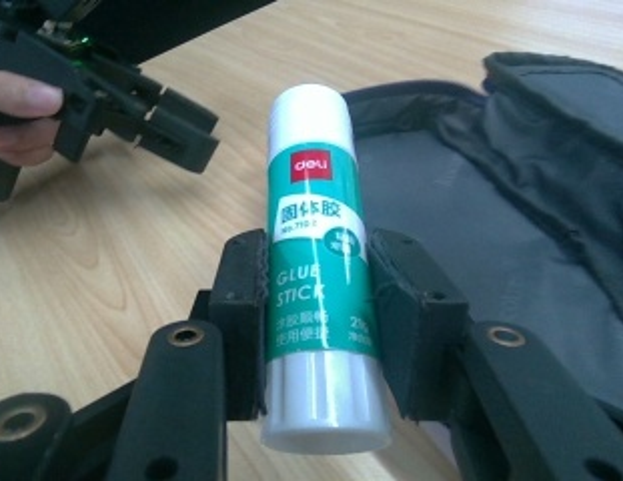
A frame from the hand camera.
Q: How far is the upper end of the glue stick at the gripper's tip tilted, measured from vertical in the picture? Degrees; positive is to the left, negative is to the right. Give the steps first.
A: Ends: upper column 309, row 84; lower column 327, row 454
Result: 3
